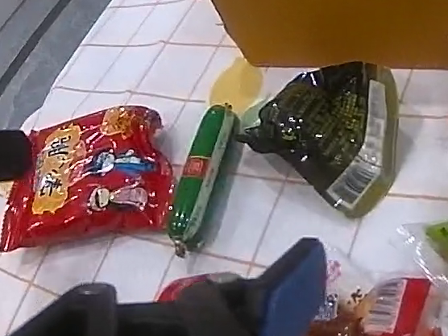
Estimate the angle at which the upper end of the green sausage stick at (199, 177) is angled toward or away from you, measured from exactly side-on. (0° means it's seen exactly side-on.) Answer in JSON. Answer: {"direction": "away", "degrees": 28}
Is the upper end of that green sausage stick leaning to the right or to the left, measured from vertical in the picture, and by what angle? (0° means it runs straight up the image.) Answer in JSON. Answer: {"direction": "right", "degrees": 18}
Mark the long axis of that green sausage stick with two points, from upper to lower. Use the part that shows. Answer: (225, 103) and (176, 251)
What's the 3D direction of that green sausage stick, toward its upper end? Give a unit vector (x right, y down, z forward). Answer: x=0.28, y=-0.83, z=0.48
